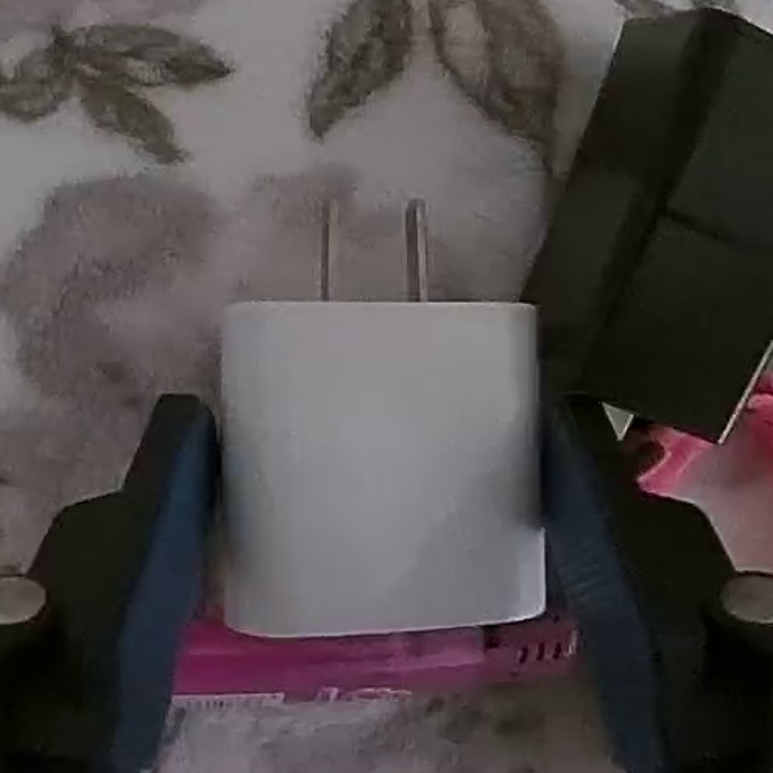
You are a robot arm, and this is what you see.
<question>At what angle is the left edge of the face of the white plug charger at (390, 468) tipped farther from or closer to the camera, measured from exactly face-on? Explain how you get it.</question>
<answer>Normal (right, down, forward): x=0.20, y=-0.06, z=-0.98
Result: Closer to the camera by 12 deg.</answer>
